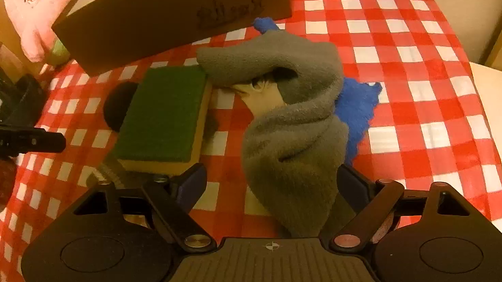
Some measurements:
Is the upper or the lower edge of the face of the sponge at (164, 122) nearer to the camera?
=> the lower edge
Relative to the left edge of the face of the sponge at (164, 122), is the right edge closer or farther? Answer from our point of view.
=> closer
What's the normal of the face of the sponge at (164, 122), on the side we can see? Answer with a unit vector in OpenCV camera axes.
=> [-0.12, -0.52, -0.85]
